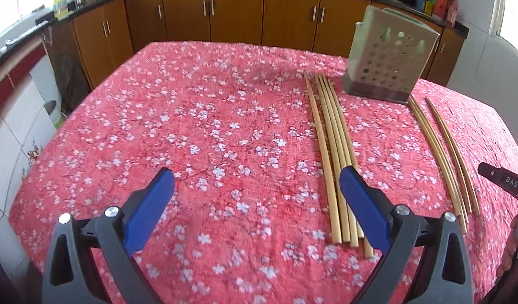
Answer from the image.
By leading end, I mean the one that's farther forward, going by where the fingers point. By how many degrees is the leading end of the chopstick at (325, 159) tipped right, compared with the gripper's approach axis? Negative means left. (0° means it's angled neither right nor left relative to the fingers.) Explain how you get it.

Ends: upper (305, 75); lower (337, 244)
Axis, lower to upper (right, down, forward): x=0.06, y=-0.78, z=0.62
Fingers: x=-0.01, y=-0.44, z=0.90
Result: 4

